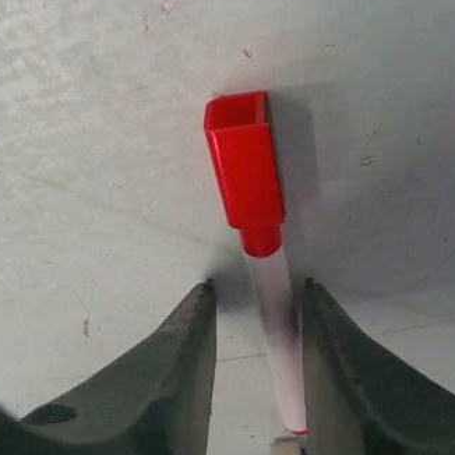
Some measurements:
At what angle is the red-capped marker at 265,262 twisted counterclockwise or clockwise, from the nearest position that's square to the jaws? 8° CCW.
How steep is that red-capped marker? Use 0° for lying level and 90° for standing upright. 6°.
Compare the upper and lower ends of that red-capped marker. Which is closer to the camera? Upper.
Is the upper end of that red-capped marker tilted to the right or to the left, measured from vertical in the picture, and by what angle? 11° left.
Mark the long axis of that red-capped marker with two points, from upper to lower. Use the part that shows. 231,95 and 300,433
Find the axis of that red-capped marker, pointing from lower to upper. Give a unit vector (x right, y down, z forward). [-0.18, -0.71, -0.68]
